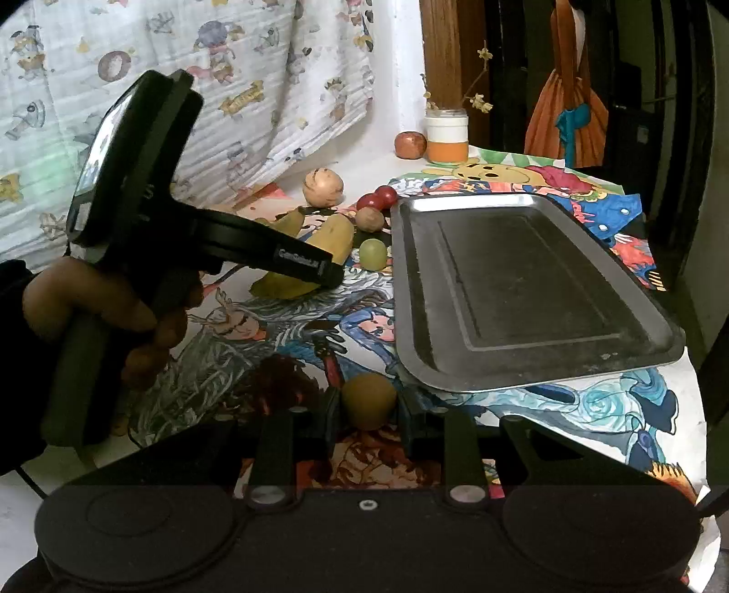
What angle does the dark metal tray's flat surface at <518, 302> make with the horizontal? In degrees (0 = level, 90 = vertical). 1 degree
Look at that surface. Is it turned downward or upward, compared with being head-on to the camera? upward
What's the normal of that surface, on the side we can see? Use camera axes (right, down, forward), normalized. x=-0.12, y=-0.82, z=-0.56
